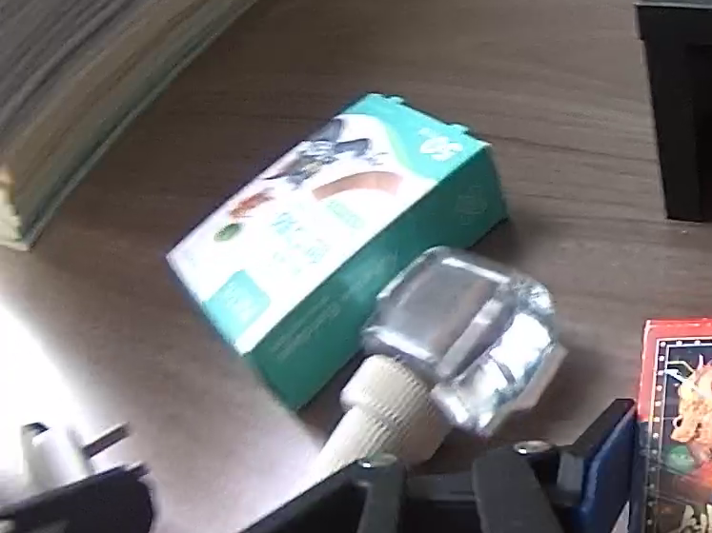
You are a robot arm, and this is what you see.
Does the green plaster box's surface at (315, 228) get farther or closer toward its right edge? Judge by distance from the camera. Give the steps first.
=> Normal (right, down, forward): (-0.38, -0.67, -0.63)
Result: closer
